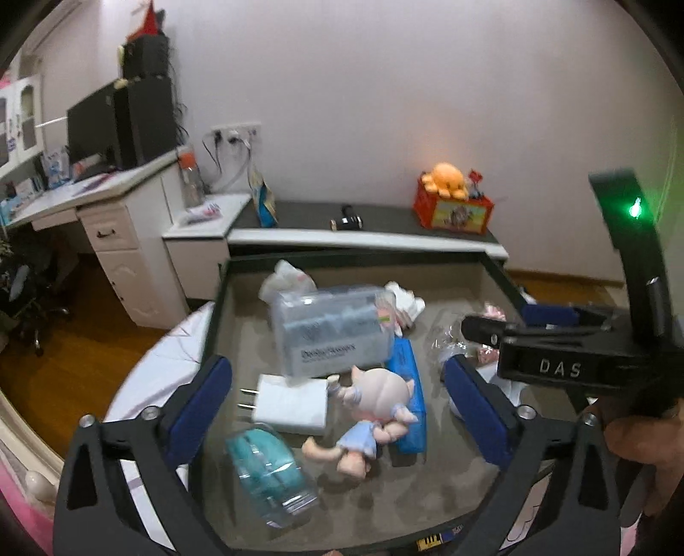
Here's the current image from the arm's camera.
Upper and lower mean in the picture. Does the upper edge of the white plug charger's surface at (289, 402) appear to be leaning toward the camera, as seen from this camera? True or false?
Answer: False.
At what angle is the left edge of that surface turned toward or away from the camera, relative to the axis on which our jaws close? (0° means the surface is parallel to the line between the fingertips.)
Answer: Toward the camera by 1 degree.
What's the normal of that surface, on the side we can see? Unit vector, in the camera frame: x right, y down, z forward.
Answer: x=0.05, y=-0.74, z=-0.67
